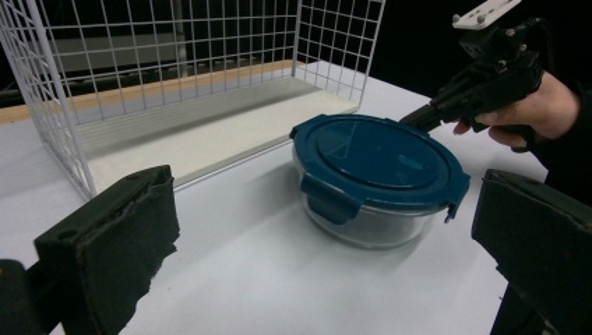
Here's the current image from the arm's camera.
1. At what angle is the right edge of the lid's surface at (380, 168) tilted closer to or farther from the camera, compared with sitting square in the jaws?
6° farther.
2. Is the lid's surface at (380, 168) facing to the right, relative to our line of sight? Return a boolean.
True
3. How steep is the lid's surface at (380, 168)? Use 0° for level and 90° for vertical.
0°.
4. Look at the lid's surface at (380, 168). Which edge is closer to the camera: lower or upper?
Lower.
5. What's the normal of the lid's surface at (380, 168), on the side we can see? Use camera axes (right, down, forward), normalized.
(0.11, -0.82, -0.57)
